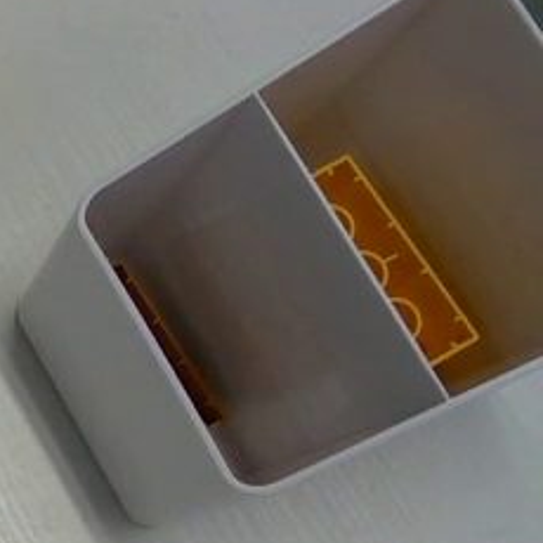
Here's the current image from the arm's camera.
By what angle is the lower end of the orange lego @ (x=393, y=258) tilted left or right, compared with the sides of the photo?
34° right

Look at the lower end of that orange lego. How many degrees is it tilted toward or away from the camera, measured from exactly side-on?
3° toward

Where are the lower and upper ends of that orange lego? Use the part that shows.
(x=458, y=355) and (x=330, y=164)

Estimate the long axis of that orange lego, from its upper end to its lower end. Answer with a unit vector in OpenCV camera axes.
x=0.53, y=0.84, z=-0.10

